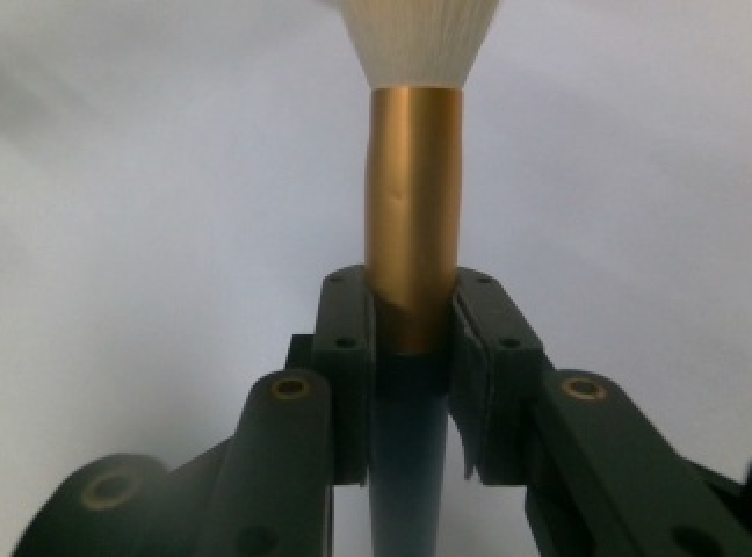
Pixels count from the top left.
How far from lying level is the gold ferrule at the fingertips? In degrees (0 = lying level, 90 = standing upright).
45 degrees.
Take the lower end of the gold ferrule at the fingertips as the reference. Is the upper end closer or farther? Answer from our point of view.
Closer.
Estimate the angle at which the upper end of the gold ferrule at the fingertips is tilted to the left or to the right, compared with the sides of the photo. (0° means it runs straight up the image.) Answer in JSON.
{"direction": "right", "degrees": 1}
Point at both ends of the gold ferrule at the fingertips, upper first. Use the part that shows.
column 415, row 86 and column 410, row 354
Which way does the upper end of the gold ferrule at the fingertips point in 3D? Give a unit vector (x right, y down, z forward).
x=-0.01, y=-0.94, z=-0.35
